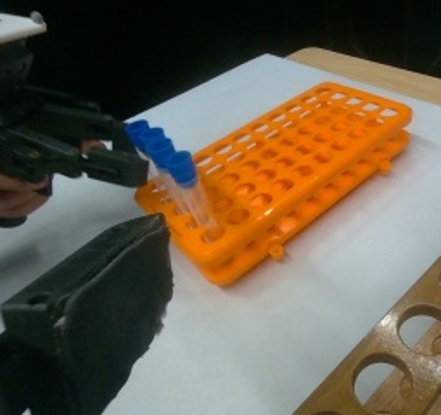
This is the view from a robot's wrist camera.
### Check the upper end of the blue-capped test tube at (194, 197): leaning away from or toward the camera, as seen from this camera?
toward the camera

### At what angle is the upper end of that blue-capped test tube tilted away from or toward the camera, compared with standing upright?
toward the camera by 6°

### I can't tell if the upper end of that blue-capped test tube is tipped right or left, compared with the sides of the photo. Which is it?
left

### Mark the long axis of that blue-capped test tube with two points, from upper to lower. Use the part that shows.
(174, 152) and (214, 240)

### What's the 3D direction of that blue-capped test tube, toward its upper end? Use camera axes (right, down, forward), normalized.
[-0.26, -0.67, -0.70]

